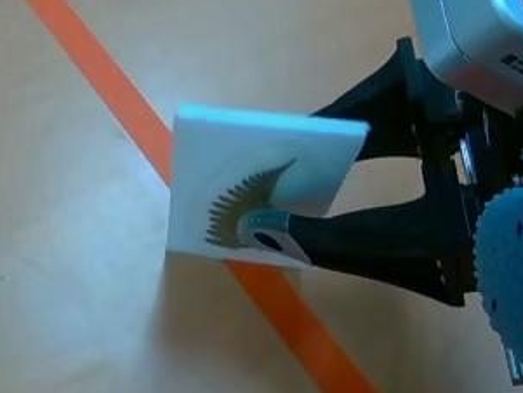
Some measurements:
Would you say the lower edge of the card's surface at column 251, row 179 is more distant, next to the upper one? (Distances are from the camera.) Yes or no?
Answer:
Yes
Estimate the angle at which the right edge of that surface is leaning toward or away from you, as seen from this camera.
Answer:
Toward by 3°
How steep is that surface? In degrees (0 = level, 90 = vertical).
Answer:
86°
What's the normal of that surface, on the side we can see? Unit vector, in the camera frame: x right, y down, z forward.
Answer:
(-0.03, 0.82, -0.57)
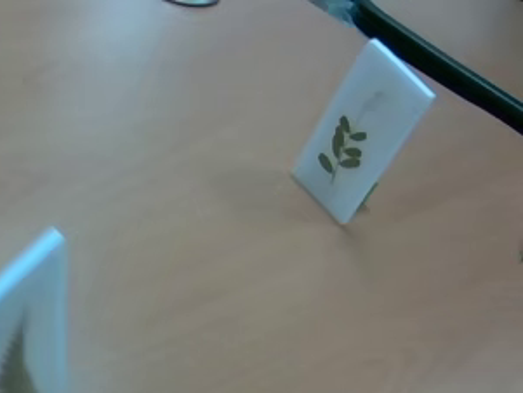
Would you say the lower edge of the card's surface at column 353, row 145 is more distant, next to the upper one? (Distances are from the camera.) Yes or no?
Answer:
No
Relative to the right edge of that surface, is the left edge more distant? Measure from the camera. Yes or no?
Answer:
Yes
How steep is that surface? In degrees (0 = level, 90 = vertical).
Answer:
62°
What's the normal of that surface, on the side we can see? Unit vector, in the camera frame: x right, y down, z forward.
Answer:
(-0.48, -0.28, -0.83)
